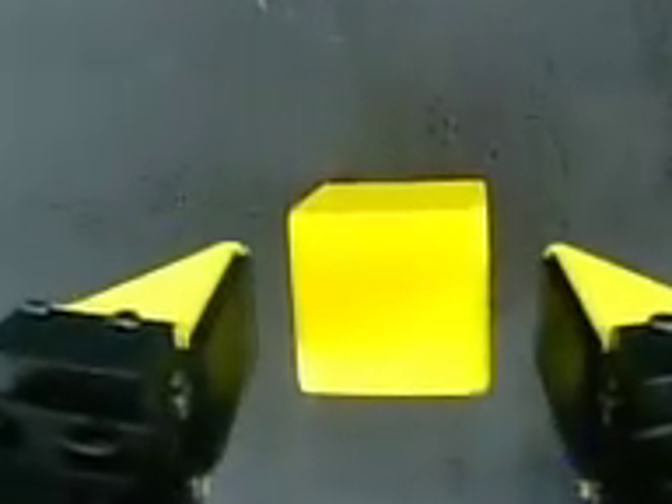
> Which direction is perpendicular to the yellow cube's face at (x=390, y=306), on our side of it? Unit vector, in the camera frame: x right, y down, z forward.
(-0.19, 0.26, -0.95)
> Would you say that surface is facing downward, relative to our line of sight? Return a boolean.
True
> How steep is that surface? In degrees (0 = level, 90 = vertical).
1 degree.
